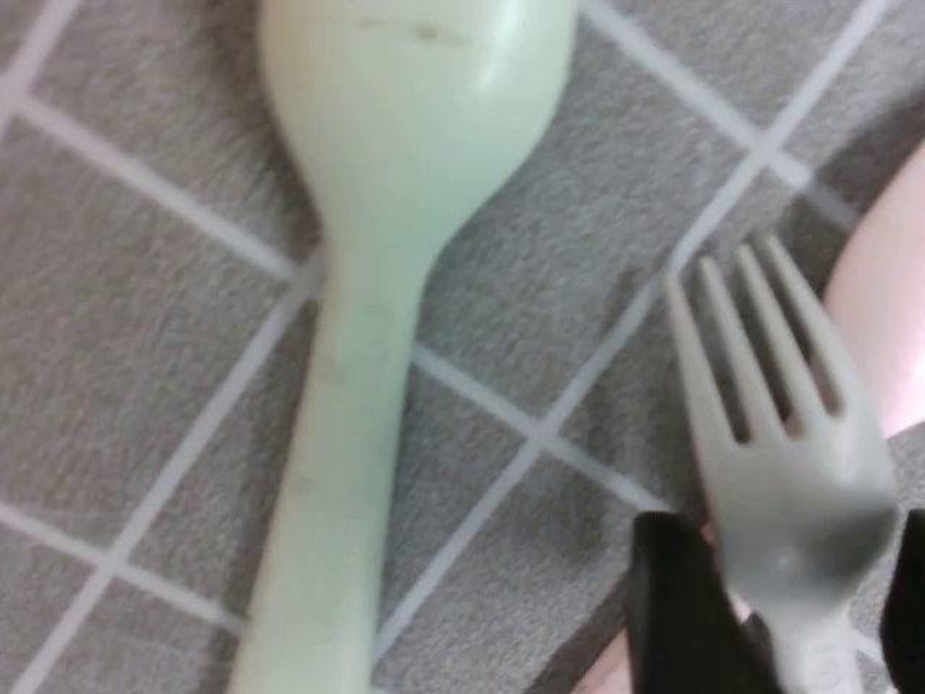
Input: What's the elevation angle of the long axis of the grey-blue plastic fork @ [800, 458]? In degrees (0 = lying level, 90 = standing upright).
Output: 23°.
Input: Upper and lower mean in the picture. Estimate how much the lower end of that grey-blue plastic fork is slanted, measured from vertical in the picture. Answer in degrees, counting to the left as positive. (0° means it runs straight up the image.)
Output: -1
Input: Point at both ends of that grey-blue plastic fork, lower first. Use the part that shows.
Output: [804, 693] and [797, 236]
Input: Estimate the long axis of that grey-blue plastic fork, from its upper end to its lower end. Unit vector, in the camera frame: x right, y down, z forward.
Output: (-0.02, 0.99, -0.11)
